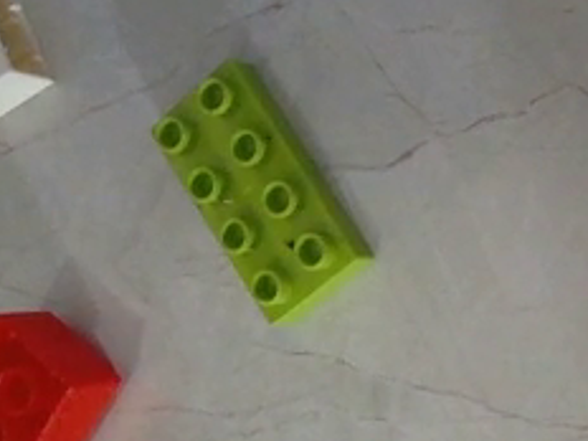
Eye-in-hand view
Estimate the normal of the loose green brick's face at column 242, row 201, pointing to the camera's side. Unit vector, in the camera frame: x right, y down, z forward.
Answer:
x=-0.52, y=-0.05, z=-0.86
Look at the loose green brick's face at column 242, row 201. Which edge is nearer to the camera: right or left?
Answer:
right
